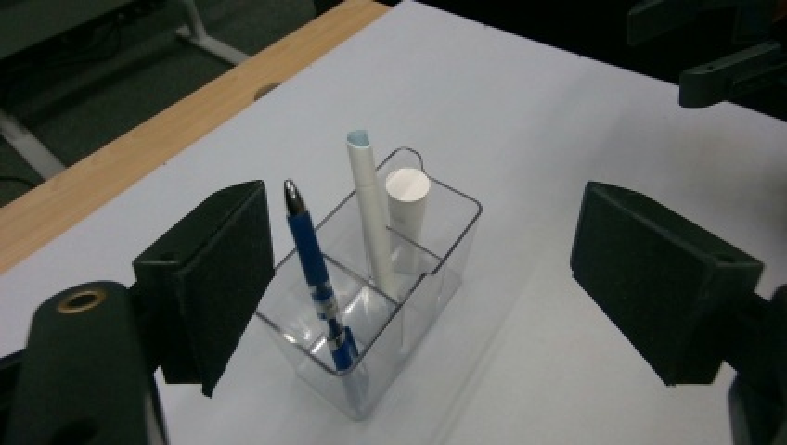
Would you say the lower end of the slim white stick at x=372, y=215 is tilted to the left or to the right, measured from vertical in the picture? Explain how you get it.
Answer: Ends: lower x=387, y=299; upper x=356, y=130
Result: To the right.
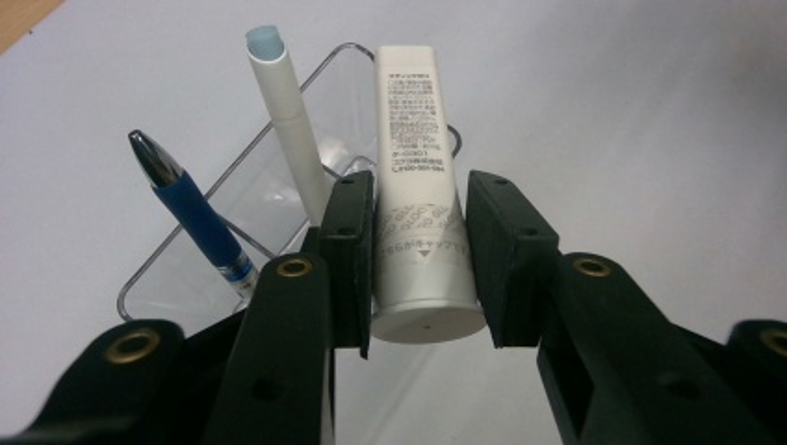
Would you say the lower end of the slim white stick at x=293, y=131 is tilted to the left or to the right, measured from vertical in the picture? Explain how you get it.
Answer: Ends: lower x=324, y=223; upper x=259, y=27
Result: To the right.
